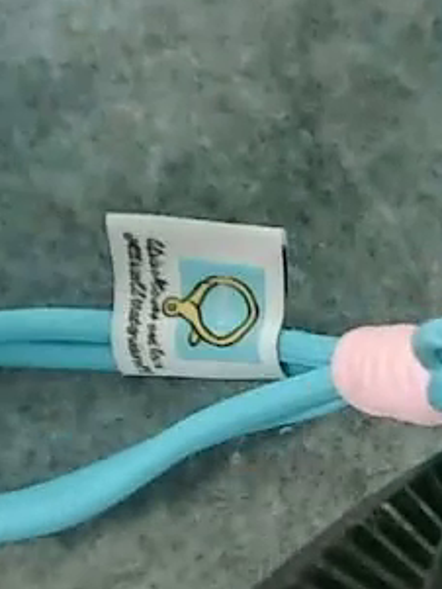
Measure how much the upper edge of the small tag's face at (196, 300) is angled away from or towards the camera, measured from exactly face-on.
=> away by 10°
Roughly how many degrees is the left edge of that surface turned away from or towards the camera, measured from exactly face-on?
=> away by 7°
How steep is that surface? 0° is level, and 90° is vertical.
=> 1°
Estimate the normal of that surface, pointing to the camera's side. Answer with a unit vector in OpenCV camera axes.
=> [-0.10, -0.17, -0.98]
